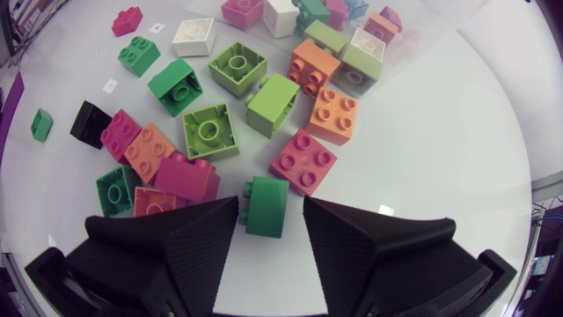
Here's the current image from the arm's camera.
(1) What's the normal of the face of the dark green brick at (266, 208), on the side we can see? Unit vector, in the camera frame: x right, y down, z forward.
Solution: (0.13, -0.20, -0.97)
